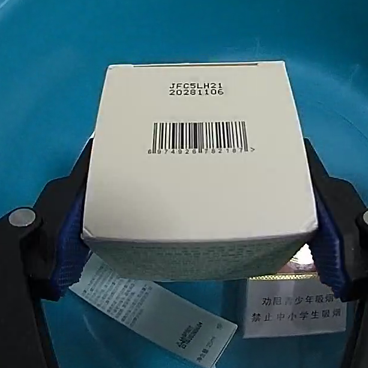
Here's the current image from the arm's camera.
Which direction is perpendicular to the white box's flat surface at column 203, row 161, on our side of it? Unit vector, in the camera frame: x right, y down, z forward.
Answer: (-0.03, -0.37, -0.93)
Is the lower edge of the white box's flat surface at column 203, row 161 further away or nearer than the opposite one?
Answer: nearer
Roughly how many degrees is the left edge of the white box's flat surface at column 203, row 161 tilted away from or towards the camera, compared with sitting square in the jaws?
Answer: away from the camera by 1°
